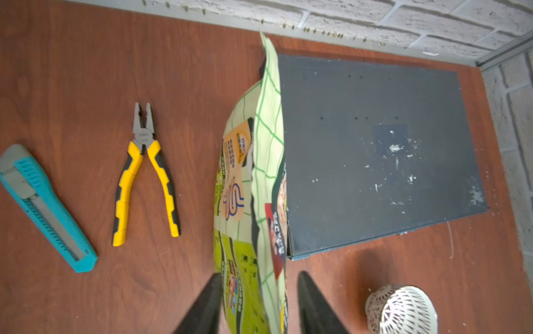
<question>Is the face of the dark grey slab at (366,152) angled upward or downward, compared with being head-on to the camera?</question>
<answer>up</answer>
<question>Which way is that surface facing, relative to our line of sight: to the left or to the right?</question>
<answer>right</answer>
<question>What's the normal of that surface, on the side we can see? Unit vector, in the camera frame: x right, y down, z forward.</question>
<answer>[0.28, -0.16, -0.95]</answer>
